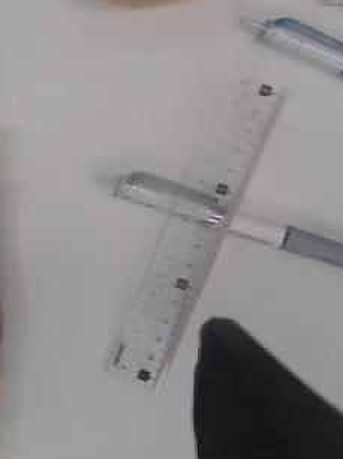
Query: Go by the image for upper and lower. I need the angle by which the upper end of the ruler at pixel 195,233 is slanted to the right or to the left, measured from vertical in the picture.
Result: 24° right
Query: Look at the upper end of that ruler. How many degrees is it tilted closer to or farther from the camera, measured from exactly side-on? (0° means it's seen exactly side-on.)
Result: 3° closer
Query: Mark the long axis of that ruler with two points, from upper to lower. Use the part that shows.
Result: 263,83 and 129,381
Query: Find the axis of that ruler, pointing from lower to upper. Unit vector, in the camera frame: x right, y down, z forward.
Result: [0.41, -0.91, -0.06]
